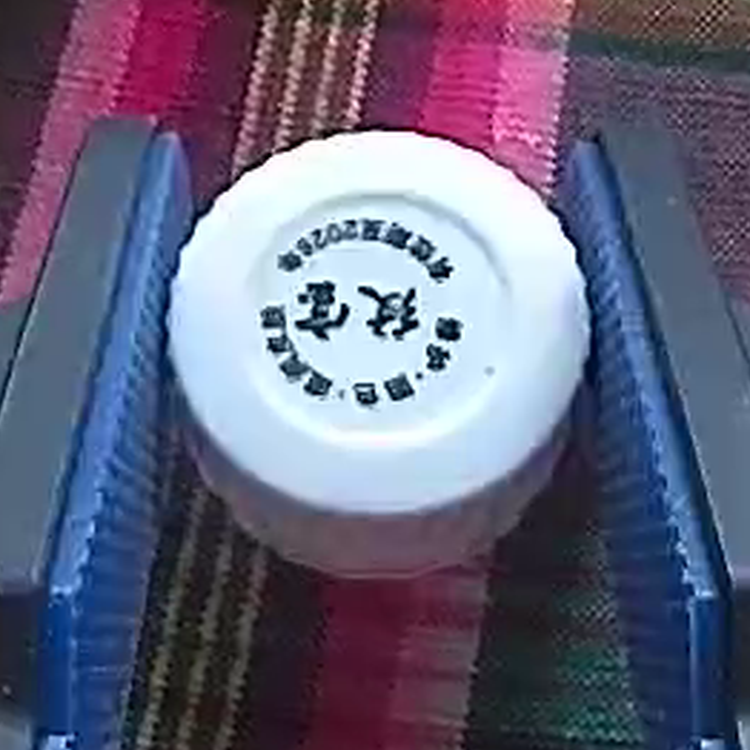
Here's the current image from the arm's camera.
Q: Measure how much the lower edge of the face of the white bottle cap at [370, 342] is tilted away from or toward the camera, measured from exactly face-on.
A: Toward the camera by 15 degrees
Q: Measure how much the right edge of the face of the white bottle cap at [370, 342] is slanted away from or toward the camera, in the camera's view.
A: Toward the camera by 1 degree
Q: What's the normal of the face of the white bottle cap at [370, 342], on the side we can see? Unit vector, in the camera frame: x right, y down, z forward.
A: (-0.01, -0.24, -0.97)
